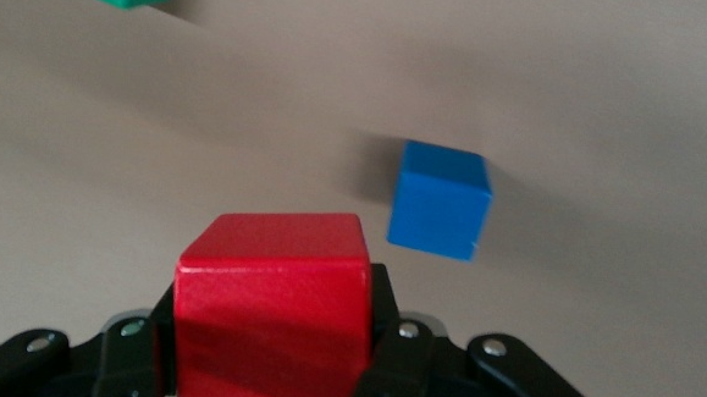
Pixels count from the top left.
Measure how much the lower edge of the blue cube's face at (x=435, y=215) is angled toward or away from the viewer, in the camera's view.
33° away.
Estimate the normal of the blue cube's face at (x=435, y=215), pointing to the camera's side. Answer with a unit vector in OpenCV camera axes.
x=-0.15, y=0.51, z=-0.84
